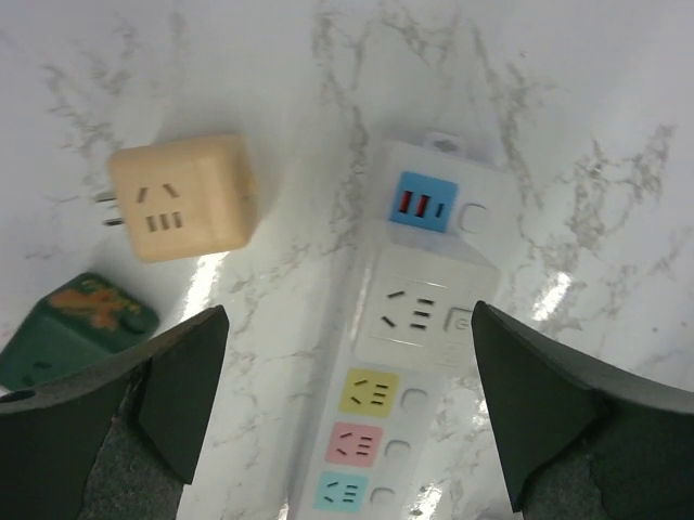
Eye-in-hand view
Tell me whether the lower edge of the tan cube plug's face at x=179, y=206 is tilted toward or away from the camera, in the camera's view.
Away
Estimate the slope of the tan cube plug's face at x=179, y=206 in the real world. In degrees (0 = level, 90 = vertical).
1 degree
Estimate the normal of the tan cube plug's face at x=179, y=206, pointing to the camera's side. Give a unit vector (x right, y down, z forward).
x=0.09, y=0.30, z=-0.95
